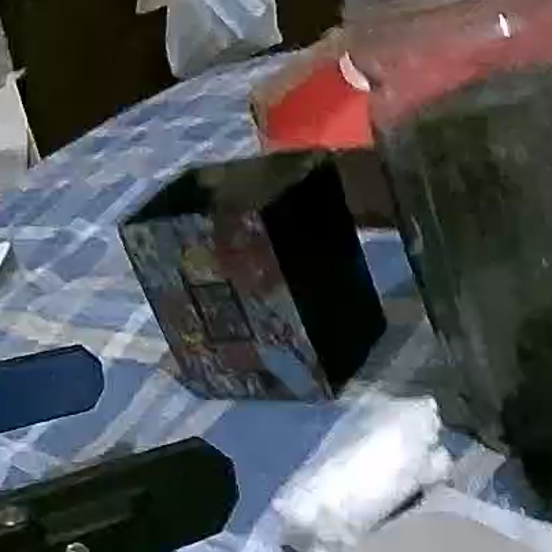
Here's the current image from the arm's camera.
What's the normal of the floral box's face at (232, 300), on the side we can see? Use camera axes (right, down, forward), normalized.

x=-0.53, y=0.52, z=-0.67

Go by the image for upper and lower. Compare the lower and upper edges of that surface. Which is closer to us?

upper

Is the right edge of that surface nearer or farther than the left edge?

nearer

